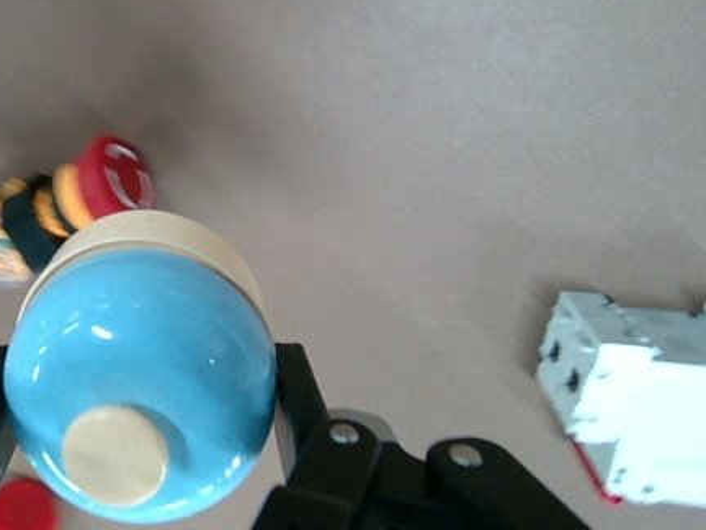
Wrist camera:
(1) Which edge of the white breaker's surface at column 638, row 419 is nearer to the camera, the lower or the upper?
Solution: the upper edge
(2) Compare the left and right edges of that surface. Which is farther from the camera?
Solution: the right edge
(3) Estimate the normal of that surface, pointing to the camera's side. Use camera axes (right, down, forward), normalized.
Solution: x=0.08, y=0.49, z=-0.87
